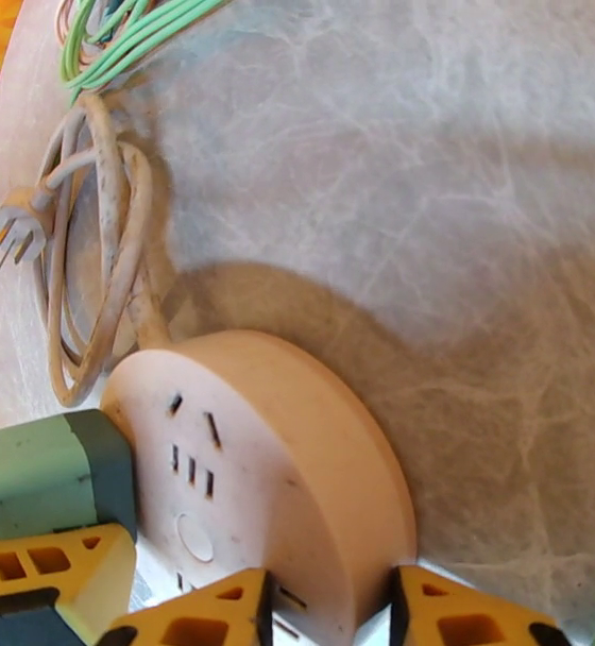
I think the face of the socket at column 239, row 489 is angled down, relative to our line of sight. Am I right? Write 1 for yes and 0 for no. 1
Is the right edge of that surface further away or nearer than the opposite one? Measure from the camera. Nearer.
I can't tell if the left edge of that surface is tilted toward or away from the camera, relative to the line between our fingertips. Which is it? Away from the camera.
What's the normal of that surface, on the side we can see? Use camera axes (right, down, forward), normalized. (-0.60, 0.09, -0.80)
